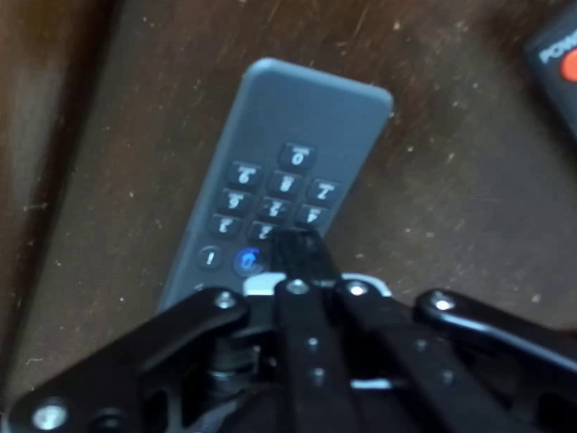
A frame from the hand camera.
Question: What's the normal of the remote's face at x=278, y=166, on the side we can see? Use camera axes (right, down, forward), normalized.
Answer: x=0.09, y=0.54, z=-0.84

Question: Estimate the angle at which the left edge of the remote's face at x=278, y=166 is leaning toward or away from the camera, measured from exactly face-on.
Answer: 5° toward

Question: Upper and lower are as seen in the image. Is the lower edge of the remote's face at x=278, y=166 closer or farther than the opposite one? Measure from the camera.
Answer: farther

